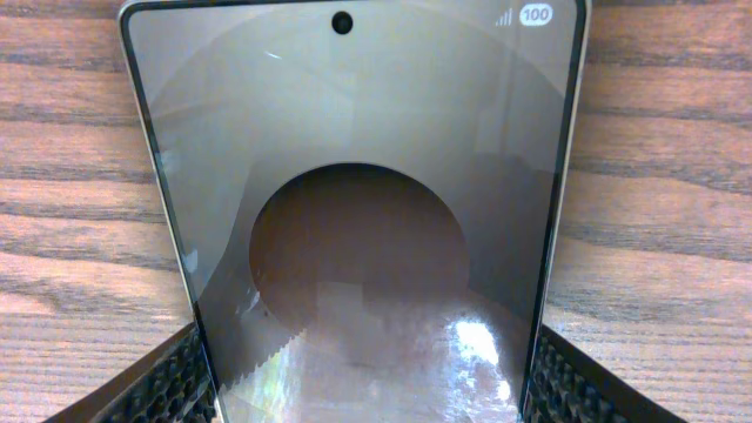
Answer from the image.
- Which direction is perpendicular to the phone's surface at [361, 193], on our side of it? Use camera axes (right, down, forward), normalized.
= (-0.04, 0.37, -0.93)
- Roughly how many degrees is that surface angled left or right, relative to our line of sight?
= 5 deg left
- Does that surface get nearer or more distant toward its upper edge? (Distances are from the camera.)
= Nearer
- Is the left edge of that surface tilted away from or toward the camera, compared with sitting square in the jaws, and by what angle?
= 2 deg away from the camera
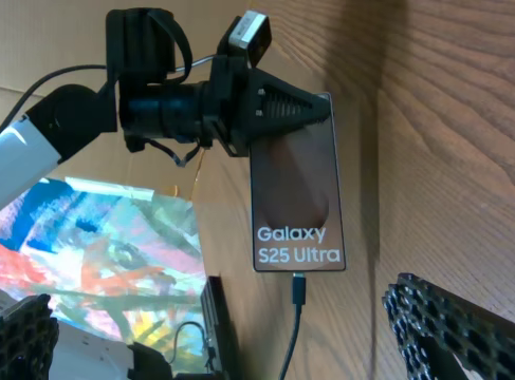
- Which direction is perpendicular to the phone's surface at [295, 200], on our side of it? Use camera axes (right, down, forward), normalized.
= (-0.07, -0.24, -0.97)
